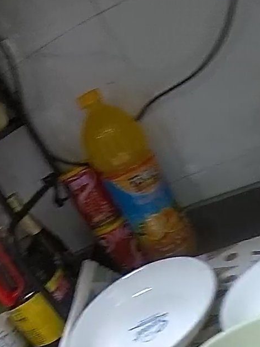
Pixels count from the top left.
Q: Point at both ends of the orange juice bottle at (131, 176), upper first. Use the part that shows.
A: (86, 92) and (177, 261)
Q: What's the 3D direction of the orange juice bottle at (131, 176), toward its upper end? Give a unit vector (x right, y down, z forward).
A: [-0.47, -0.87, -0.13]
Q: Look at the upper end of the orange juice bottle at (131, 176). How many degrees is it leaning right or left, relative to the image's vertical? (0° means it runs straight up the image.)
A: Left by 28 deg.
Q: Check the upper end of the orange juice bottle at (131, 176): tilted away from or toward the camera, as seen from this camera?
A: Toward the camera.
